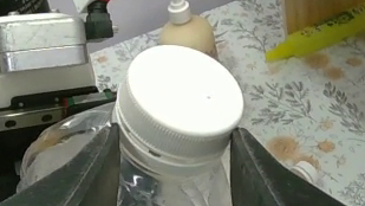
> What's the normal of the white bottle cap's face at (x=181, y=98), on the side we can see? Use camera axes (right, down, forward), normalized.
x=0.22, y=-0.66, z=-0.72
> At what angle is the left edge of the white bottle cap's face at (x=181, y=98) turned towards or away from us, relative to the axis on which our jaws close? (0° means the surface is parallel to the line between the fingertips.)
Towards by 13°.
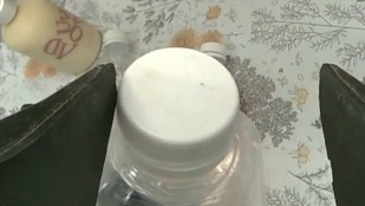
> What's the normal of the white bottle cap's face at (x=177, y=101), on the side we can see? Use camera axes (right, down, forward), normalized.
x=0.06, y=-0.52, z=-0.85
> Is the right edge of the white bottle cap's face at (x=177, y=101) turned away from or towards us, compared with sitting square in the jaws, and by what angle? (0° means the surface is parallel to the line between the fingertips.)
Away by 7°.
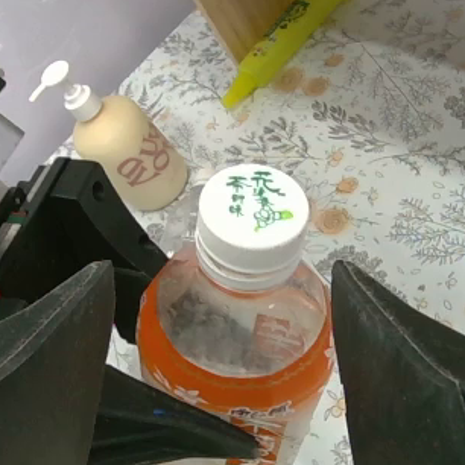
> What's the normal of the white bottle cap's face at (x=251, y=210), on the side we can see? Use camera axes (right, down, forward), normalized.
x=0.06, y=-0.53, z=-0.85
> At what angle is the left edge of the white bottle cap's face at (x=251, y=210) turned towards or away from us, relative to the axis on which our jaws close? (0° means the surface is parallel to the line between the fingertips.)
Towards by 3°.
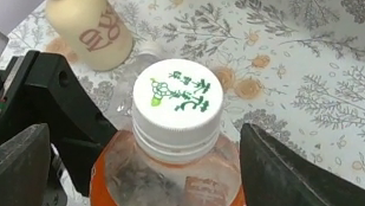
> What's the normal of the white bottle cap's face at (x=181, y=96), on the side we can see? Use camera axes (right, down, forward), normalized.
x=-0.04, y=-0.56, z=-0.83
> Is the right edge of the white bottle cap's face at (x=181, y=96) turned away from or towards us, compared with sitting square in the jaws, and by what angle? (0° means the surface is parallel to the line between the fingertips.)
Towards by 6°.
